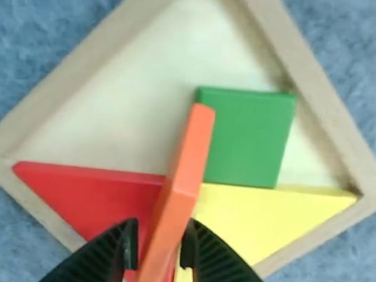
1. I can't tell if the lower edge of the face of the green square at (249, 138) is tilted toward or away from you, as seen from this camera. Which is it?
Away
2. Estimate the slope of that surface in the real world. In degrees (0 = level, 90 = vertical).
1°
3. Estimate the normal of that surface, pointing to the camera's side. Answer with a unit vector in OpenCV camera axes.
x=0.06, y=0.26, z=-0.96
